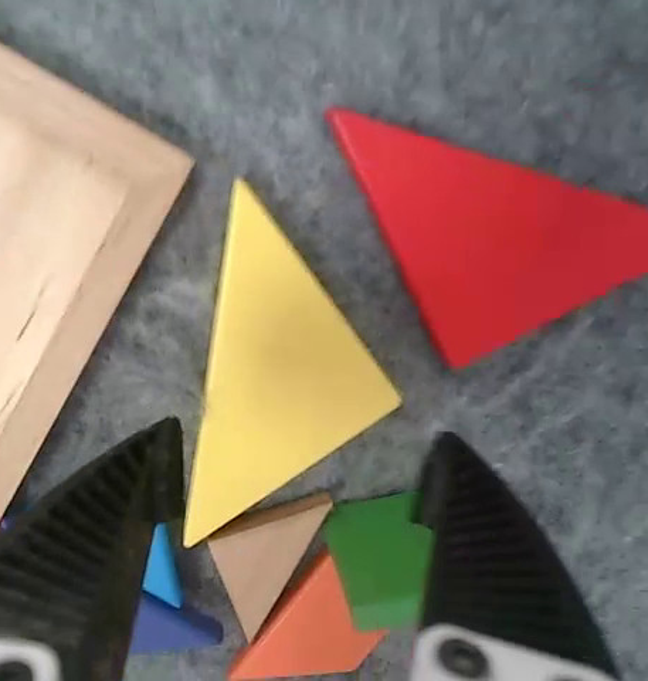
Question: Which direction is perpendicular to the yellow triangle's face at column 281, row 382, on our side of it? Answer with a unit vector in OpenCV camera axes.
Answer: (0.20, 0.28, -0.94)

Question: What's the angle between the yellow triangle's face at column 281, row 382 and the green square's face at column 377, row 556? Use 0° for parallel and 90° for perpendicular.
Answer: 68 degrees

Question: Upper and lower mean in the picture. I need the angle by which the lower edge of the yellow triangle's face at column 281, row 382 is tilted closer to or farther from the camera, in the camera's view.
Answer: 20 degrees farther from the camera

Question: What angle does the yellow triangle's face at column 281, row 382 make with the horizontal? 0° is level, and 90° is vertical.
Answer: 1 degree

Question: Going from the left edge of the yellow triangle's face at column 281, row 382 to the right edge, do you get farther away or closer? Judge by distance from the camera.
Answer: farther away

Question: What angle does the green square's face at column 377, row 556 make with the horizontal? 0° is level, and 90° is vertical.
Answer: 69 degrees

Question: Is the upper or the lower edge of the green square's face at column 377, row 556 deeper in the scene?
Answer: the upper edge

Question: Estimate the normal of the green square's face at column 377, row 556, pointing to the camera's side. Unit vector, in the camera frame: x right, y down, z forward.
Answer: (-0.14, -0.75, -0.65)

